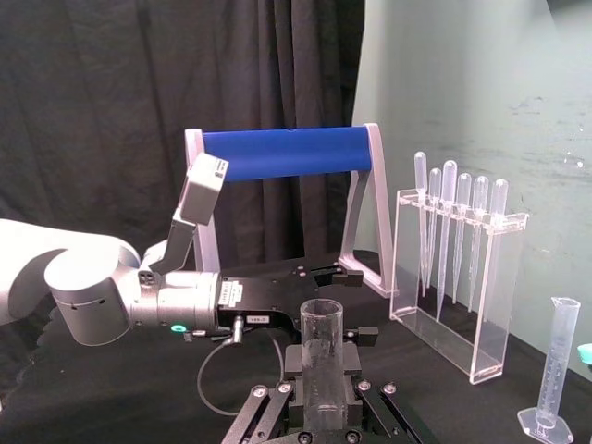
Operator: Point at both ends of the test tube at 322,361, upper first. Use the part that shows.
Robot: 321,299 and 324,430
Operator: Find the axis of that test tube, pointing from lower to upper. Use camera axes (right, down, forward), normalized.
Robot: (-0.03, -0.99, 0.11)
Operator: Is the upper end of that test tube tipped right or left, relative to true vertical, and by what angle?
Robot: Left by 1°.
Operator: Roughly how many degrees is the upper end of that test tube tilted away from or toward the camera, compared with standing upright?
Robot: Away from the camera by 23°.
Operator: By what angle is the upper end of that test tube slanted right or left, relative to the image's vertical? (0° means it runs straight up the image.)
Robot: Left by 2°.
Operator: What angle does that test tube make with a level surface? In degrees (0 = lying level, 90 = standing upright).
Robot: 67°.
